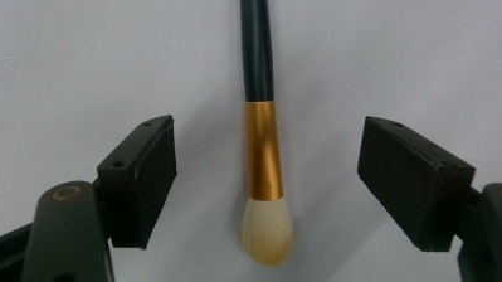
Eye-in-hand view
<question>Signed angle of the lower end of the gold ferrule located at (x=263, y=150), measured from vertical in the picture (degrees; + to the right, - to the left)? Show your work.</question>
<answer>Ends: lower (x=266, y=200); upper (x=261, y=101)
Result: 3</answer>
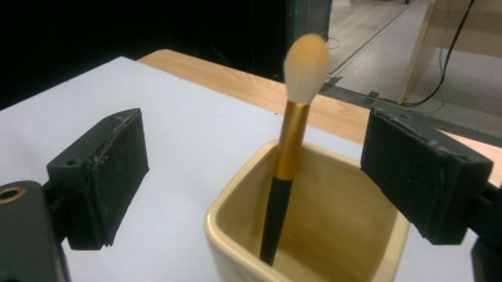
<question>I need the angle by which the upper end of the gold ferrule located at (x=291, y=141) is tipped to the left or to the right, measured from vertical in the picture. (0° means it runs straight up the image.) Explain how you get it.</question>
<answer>Ends: upper (x=297, y=102); lower (x=284, y=180)
Result: 10 degrees to the right</answer>
